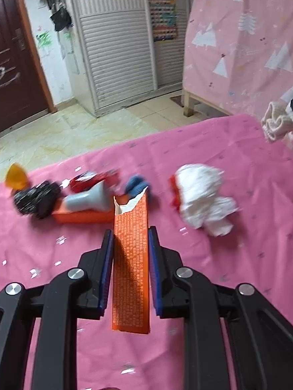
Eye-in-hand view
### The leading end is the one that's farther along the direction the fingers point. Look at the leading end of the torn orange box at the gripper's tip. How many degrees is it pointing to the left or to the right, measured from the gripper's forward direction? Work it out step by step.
Ends: upper (x=131, y=189); lower (x=131, y=334)
Axis, lower to upper (right, down, forward): x=-0.05, y=-0.73, z=0.68
Fingers: x=-0.09, y=-0.31, z=0.95
Result: 1 degree to the right

